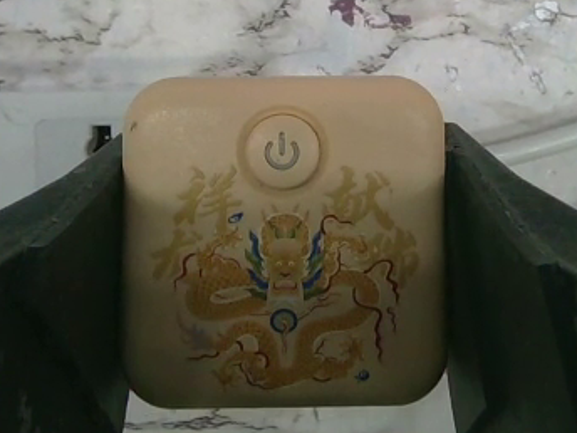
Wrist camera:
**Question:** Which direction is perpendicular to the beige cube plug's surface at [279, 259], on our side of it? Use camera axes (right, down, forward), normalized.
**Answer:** x=0.00, y=0.16, z=-0.99

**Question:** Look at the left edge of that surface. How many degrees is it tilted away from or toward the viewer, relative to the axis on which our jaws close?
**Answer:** toward the viewer by 4°

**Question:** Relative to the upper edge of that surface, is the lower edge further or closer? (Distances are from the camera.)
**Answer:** further

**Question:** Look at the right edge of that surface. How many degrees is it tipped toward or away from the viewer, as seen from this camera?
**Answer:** toward the viewer by 1°

